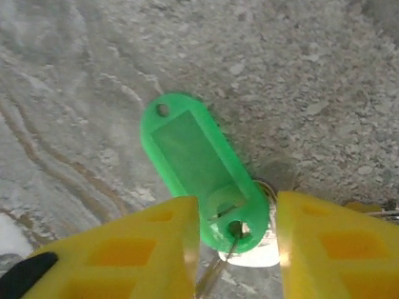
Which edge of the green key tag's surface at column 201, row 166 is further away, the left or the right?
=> Left
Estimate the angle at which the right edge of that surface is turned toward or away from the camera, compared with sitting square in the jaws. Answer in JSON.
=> {"direction": "toward", "degrees": 14}
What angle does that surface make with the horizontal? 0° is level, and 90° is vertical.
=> 3°
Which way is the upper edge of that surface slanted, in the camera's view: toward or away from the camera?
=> Toward
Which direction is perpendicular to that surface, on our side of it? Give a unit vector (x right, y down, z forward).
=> [-0.32, 0.32, -0.89]
